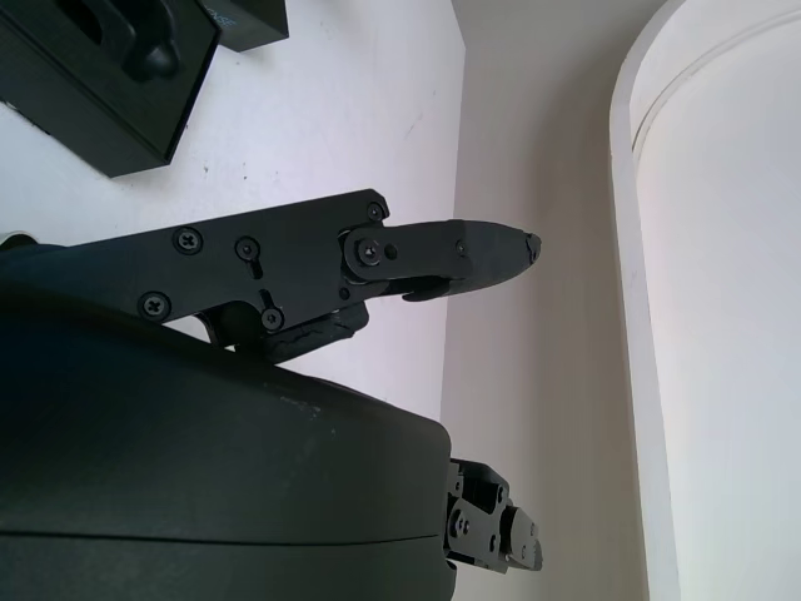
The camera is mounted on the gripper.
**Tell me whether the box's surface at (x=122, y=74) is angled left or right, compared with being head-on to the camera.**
Right

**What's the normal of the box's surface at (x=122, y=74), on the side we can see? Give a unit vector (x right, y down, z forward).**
x=0.90, y=0.07, z=-0.44

